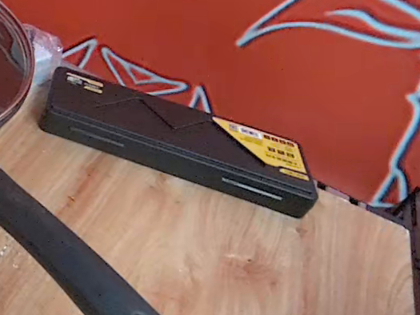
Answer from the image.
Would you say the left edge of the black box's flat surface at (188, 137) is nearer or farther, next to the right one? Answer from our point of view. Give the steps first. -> Normal (right, down, forward): (0.41, -0.75, -0.52)
Result: Nearer.
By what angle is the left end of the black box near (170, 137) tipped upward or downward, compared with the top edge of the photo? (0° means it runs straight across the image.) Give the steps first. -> Ends: left (46, 96); right (322, 187)
Result: 18° up.
